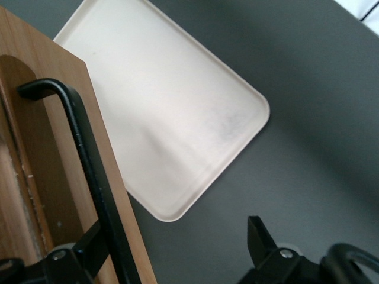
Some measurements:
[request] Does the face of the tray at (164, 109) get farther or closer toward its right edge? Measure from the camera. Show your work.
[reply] Normal (right, down, forward): (-0.13, 0.02, -0.99)
Result: closer
